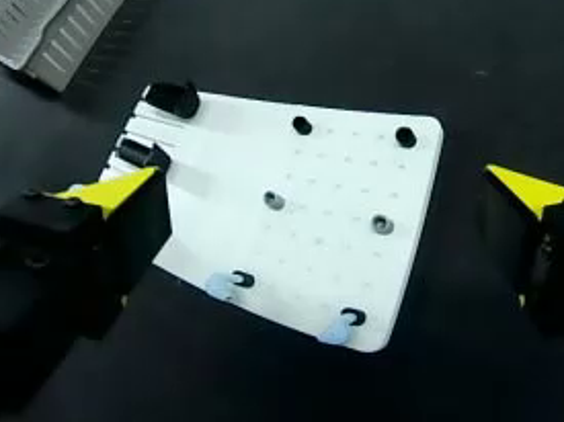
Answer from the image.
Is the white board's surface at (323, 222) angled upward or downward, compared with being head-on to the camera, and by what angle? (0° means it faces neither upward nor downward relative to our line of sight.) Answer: 17° up
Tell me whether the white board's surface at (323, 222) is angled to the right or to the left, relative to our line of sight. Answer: left
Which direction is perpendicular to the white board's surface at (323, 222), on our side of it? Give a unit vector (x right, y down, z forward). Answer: (-0.46, -0.30, -0.84)
